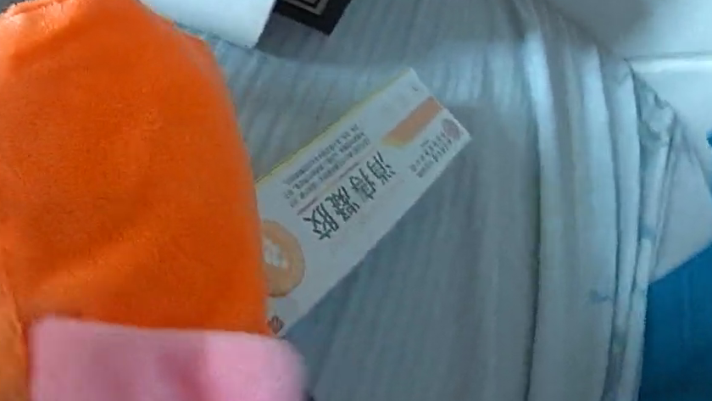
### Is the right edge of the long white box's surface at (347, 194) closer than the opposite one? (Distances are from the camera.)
No

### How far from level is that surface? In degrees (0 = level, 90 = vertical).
2 degrees

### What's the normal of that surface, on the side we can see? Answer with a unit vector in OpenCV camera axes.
(0.48, -0.38, -0.79)

